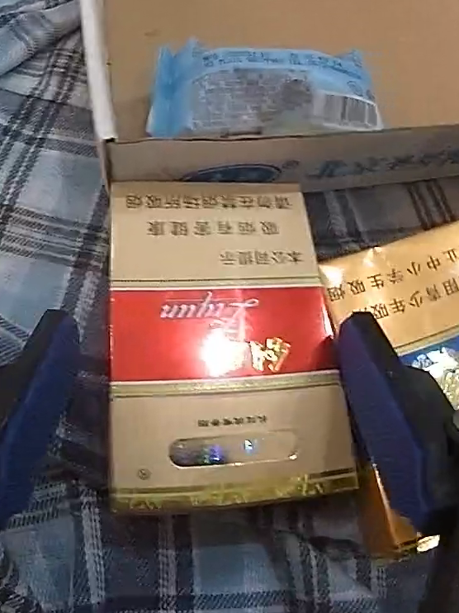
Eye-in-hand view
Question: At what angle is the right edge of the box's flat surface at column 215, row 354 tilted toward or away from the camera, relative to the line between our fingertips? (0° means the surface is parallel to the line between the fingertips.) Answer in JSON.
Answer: {"direction": "away", "degrees": 6}

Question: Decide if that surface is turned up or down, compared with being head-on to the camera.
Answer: up

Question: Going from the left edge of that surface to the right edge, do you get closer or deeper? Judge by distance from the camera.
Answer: deeper

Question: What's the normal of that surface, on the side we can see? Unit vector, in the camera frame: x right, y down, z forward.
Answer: [0.17, -0.41, -0.90]

